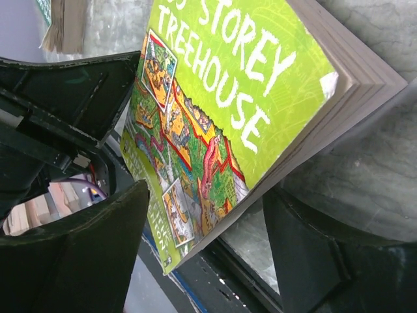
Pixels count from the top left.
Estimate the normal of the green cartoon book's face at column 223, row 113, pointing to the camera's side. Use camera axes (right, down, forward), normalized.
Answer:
x=-0.82, y=0.17, z=-0.55
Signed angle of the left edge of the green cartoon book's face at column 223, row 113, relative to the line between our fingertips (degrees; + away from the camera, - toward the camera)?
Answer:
53
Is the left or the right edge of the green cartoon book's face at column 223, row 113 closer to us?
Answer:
the right edge
